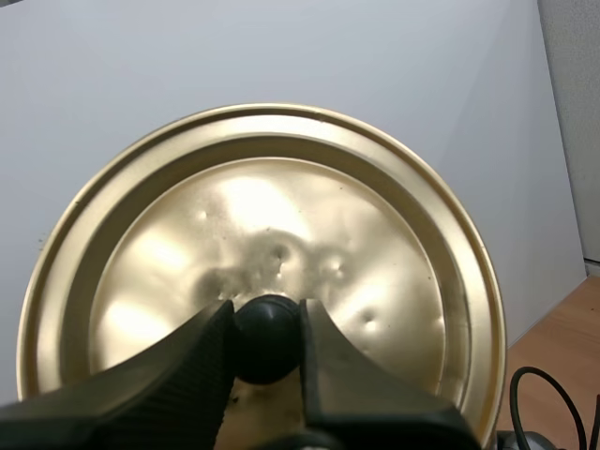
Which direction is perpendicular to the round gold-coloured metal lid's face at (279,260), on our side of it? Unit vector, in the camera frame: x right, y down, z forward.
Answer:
x=0.01, y=-0.15, z=-0.99
